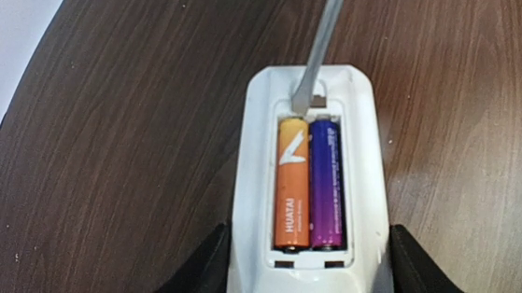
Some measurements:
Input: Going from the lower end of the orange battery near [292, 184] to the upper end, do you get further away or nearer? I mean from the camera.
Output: Further away
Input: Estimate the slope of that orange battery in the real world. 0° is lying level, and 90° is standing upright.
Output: 14°
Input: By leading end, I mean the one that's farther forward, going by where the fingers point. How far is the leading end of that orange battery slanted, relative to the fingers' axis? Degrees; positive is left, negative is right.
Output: 0
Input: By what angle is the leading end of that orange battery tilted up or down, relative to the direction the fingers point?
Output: Up by 27°
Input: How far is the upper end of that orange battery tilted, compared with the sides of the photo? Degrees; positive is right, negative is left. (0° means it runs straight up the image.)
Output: 2
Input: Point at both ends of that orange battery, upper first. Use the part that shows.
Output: [294, 118] and [290, 250]
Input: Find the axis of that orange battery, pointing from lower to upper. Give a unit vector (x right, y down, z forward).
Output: (0.09, -0.89, 0.44)
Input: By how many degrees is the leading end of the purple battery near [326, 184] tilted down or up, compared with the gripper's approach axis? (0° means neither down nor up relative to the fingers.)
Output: Up by 27°
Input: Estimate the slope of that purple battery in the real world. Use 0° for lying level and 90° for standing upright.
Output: 14°
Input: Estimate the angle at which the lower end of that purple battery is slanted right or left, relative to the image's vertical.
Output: Right by 1°
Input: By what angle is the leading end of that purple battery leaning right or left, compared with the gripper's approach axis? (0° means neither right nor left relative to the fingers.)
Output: 0°
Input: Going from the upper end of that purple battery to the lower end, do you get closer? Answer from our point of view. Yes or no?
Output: Yes
